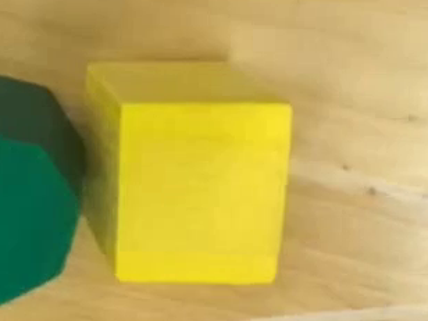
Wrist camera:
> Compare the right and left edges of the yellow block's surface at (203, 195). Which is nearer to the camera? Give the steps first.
Normal (right, down, forward): x=0.16, y=0.38, z=-0.91
Result: Left
